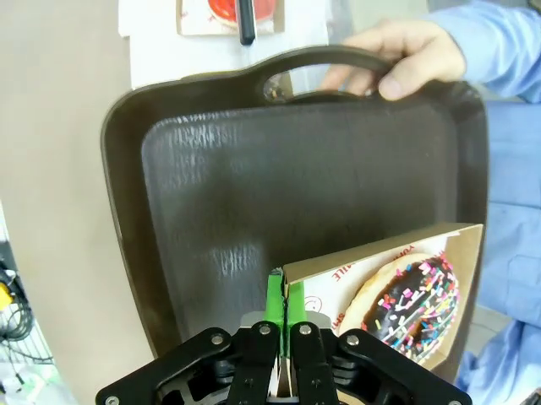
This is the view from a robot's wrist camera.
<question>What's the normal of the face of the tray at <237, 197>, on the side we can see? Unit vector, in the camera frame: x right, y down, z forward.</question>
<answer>(0.21, 0.11, -0.97)</answer>
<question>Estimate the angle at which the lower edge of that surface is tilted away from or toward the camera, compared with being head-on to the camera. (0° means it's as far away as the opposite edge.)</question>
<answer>Away by 6°.</answer>
